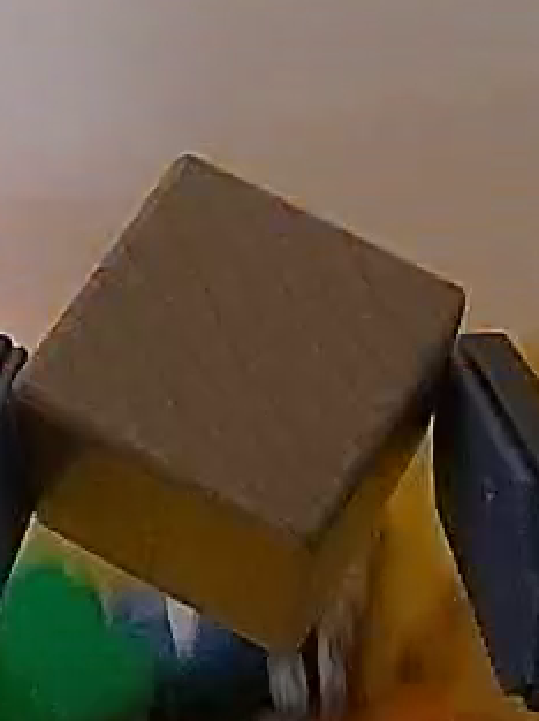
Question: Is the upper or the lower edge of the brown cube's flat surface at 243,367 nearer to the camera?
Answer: The lower edge

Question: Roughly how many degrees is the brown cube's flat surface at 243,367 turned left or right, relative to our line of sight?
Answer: Right by 5 degrees

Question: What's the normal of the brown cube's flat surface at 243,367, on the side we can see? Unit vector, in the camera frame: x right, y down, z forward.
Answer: x=0.09, y=-0.55, z=-0.83

